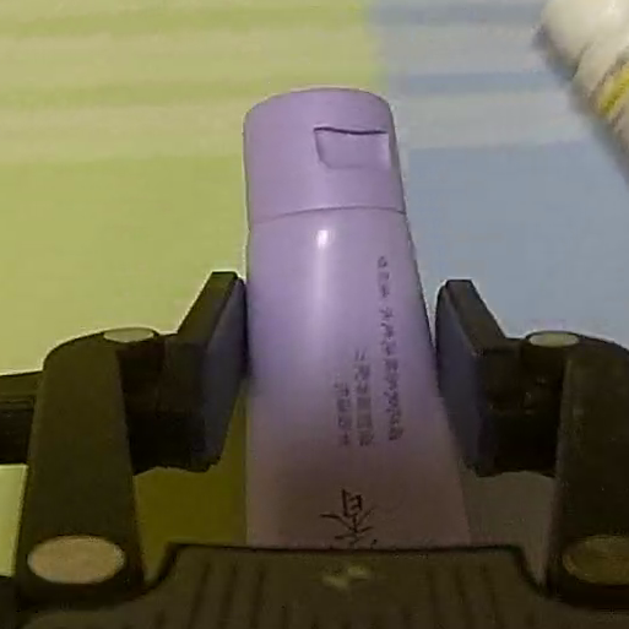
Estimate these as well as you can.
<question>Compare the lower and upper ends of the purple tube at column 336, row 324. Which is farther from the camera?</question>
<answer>upper</answer>
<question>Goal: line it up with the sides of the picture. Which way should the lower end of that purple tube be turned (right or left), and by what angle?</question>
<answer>turn it left by 6 degrees</answer>
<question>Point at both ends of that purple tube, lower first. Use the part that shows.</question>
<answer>column 362, row 558 and column 311, row 88</answer>
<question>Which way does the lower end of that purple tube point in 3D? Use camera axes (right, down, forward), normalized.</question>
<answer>[0.09, 0.96, -0.27]</answer>
